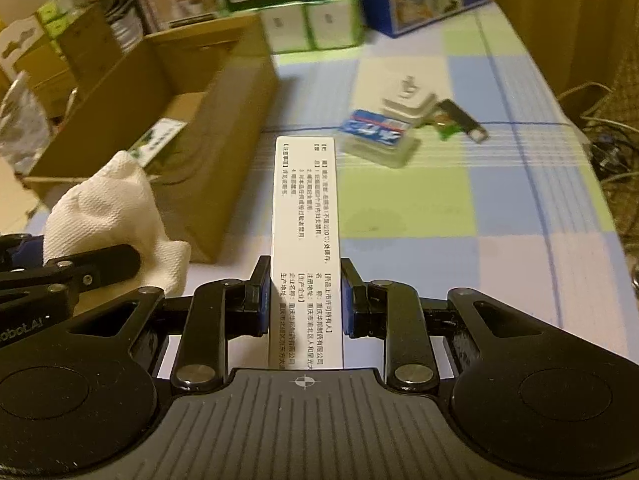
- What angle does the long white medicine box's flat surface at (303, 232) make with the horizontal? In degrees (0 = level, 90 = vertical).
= 18°
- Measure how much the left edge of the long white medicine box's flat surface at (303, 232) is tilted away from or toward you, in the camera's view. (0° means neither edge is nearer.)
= 0°
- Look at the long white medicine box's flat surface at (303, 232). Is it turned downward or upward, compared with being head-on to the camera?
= up
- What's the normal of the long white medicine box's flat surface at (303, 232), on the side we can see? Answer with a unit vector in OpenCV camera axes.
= (0.04, -0.36, -0.93)
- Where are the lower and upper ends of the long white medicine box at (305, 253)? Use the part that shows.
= (304, 369) and (306, 136)
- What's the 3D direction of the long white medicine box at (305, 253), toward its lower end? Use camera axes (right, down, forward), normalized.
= (0.01, 0.94, -0.35)
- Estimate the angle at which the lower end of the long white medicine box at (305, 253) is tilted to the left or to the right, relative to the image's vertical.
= 0°
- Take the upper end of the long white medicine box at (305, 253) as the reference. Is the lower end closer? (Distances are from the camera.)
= yes
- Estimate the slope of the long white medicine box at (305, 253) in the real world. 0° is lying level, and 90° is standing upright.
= 13°
